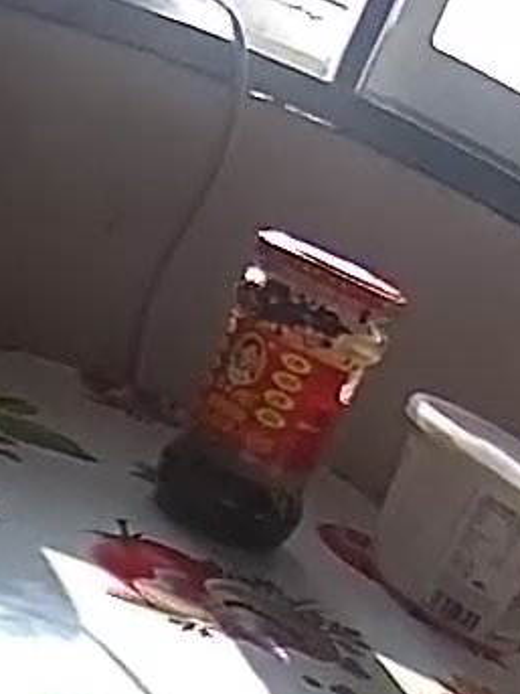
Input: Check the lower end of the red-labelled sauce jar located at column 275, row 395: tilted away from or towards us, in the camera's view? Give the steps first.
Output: Ends: lower column 210, row 535; upper column 338, row 256
Axis, upper to lower (right, down, forward): [-0.41, 0.90, 0.16]
Result: away
